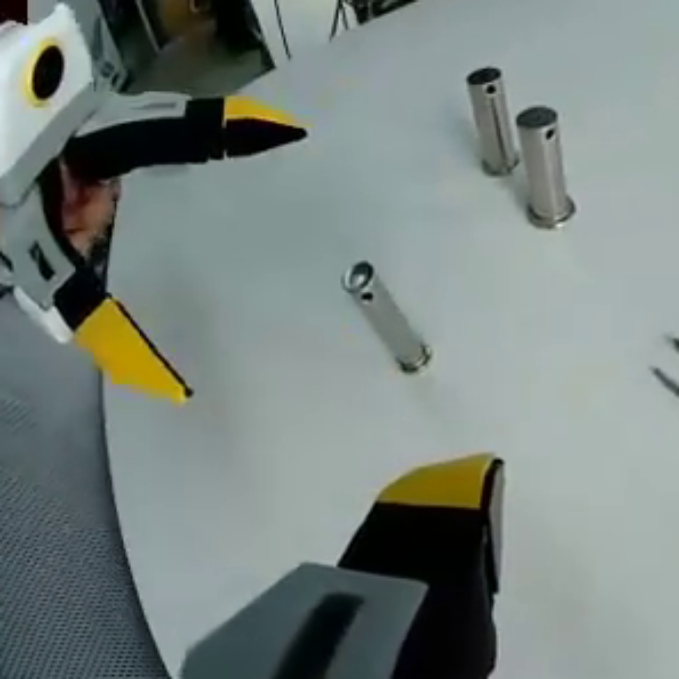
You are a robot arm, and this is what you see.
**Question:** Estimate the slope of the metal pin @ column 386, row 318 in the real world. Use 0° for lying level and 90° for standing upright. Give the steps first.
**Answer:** Ends: upper column 351, row 266; lower column 422, row 367
Axis, lower to upper (right, down, forward): x=-0.48, y=-0.54, z=-0.69
Up: x=-0.44, y=-0.50, z=-0.75
Result: 86 degrees

